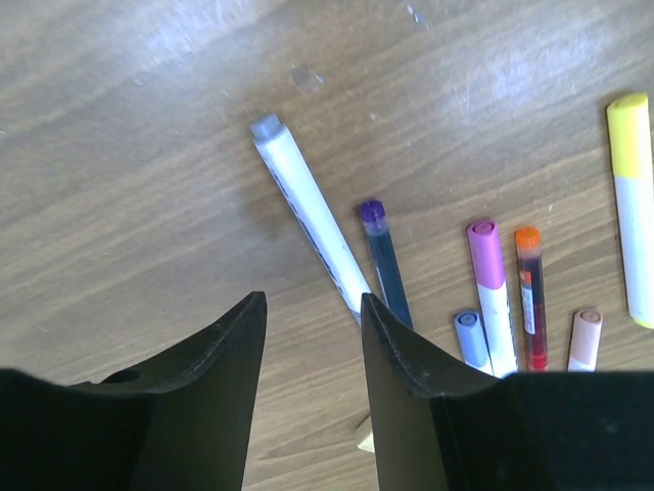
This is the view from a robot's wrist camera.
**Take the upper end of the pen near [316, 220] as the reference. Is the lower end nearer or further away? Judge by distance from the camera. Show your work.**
Ends: lower [371, 318]; upper [260, 118]
Axis, upper to lower (right, down, forward): [0.43, 0.76, 0.49]
Result: further away

